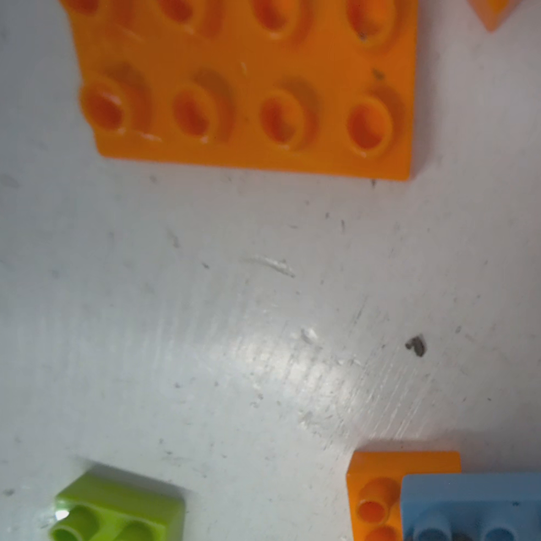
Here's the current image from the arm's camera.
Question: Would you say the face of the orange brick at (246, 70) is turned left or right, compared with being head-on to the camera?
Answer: Left.

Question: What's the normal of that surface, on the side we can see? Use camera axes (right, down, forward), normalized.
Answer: [-0.23, 0.28, -0.93]

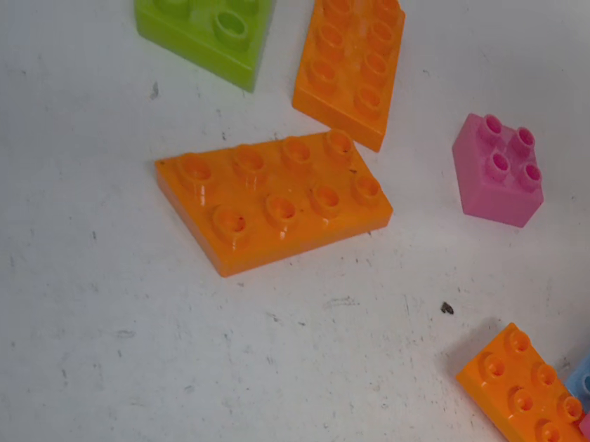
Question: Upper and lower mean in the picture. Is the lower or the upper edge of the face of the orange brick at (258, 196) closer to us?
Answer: The lower edge.

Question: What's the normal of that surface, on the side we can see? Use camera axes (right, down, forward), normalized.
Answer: [0.15, -0.53, -0.83]

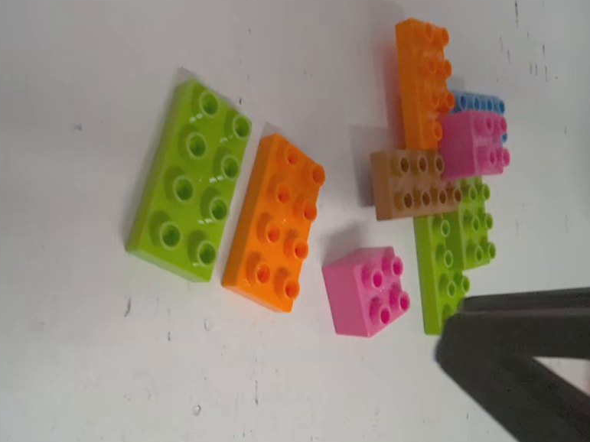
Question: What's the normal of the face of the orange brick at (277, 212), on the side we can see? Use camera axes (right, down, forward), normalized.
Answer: [0.68, -0.07, -0.73]

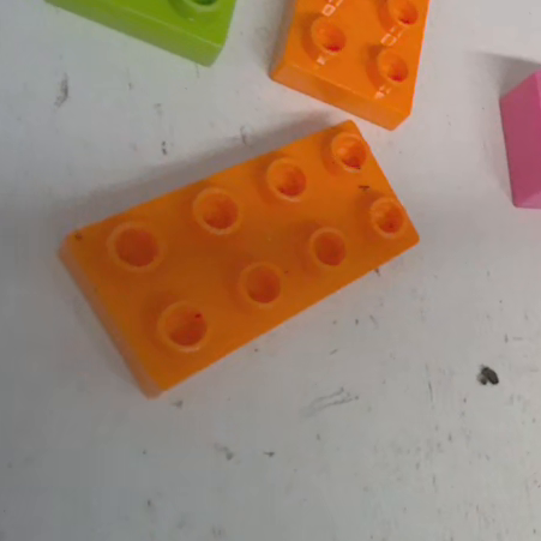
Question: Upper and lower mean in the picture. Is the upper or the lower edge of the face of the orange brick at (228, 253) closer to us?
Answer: The lower edge.

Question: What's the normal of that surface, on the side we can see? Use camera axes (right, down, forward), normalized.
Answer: [0.33, -0.22, -0.92]

